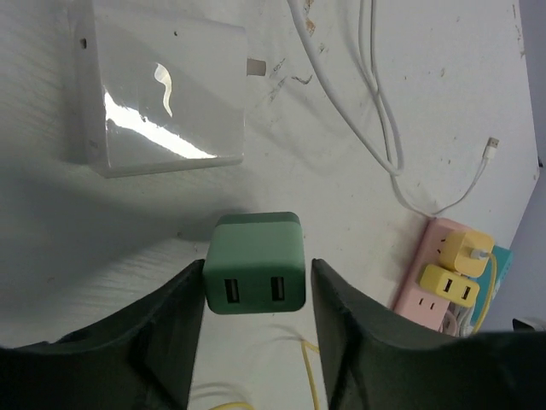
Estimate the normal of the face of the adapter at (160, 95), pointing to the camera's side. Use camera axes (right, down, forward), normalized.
(0.65, 0.24, -0.72)

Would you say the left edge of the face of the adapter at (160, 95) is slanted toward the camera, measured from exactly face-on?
Yes

